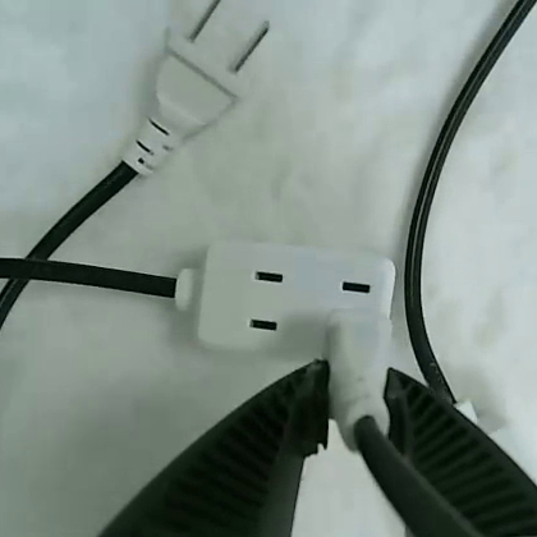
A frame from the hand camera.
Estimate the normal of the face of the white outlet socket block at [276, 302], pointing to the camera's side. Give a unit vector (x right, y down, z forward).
x=-0.28, y=-0.01, z=-0.96
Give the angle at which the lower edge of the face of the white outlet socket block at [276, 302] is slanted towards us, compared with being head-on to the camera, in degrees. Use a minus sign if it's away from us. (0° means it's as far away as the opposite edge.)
-3
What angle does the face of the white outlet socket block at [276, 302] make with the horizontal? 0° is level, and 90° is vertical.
3 deg.
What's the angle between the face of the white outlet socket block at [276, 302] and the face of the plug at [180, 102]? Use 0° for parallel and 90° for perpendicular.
4 deg.
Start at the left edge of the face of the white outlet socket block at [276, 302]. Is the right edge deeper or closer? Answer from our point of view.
Closer.
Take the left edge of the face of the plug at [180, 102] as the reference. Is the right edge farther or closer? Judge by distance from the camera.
Closer.
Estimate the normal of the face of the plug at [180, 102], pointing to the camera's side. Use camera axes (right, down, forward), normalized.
x=-0.21, y=-0.03, z=-0.98
